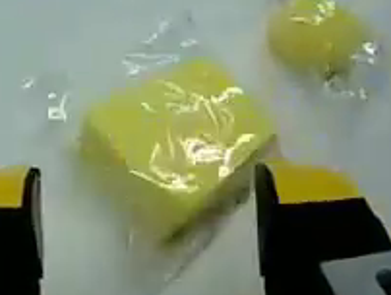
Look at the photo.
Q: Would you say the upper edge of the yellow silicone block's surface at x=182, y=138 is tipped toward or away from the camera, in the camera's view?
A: Away.
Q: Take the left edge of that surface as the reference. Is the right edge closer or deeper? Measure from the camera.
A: Deeper.
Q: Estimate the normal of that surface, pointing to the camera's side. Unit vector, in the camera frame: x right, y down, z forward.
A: x=0.32, y=-0.52, z=-0.80
